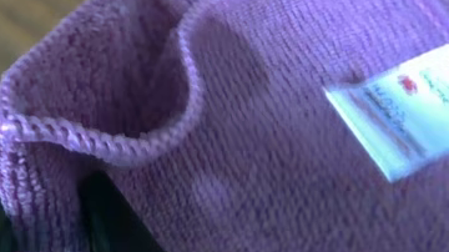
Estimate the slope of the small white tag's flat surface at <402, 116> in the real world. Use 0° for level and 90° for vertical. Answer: 4 deg
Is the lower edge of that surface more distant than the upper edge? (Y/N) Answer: N
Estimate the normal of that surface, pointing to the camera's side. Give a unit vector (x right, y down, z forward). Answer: x=0.00, y=-0.13, z=-0.99
